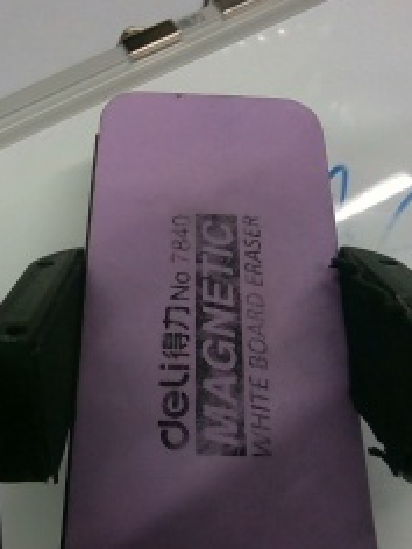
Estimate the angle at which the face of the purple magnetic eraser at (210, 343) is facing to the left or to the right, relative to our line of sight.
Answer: To the right by 7°
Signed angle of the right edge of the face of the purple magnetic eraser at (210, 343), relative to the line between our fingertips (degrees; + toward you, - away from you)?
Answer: -2
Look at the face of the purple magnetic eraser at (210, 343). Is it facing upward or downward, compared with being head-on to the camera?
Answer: Upward
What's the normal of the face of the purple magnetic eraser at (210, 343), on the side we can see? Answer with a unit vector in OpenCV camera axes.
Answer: x=0.11, y=-0.39, z=-0.92
